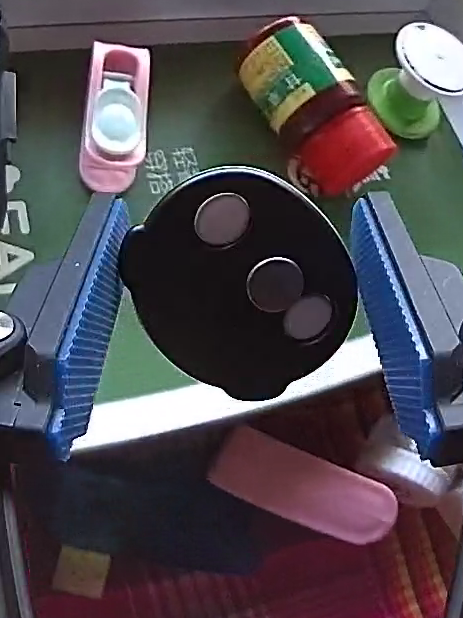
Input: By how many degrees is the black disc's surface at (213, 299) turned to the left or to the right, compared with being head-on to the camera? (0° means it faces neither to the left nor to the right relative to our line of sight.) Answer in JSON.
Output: {"direction": "left", "degrees": 1}
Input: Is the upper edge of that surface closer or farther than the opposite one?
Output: Closer.
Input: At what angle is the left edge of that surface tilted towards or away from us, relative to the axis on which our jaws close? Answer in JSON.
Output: {"direction": "none", "degrees": 0}
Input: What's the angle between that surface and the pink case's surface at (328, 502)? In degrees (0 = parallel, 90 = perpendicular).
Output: 18°.
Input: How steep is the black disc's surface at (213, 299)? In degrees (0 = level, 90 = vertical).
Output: 33°.
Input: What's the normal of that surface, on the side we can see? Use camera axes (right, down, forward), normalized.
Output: [0.01, 0.20, -0.98]
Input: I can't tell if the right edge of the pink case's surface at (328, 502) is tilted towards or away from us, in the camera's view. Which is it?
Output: Away.
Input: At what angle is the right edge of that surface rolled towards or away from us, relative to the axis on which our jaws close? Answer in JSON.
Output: {"direction": "away", "degrees": 9}
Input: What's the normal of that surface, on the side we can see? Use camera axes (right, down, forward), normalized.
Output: [0.17, -0.08, -0.98]
